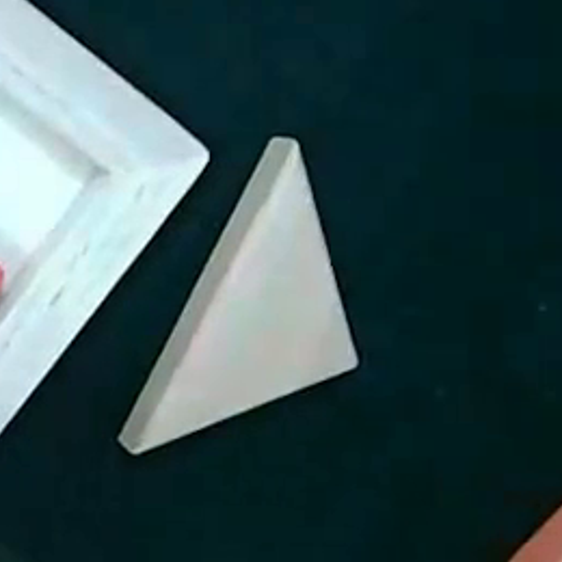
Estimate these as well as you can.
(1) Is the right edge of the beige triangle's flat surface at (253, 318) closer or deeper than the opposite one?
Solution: deeper
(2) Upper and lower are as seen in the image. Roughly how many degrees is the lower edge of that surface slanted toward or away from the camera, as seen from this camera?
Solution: away by 14 deg
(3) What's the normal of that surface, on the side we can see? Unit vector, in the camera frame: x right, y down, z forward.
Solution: [0.44, 0.18, -0.88]
